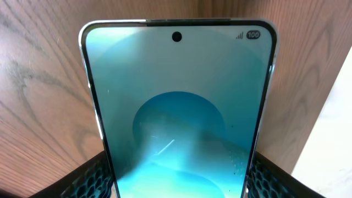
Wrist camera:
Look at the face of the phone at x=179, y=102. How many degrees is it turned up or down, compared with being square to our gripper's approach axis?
3° up.
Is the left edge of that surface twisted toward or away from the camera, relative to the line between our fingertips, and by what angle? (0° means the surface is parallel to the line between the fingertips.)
3° away.
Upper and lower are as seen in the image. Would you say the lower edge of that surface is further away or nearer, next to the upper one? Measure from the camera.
Further away.
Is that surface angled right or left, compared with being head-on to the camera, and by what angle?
3° left.
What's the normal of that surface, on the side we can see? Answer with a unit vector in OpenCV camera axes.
[-0.06, 0.39, -0.92]
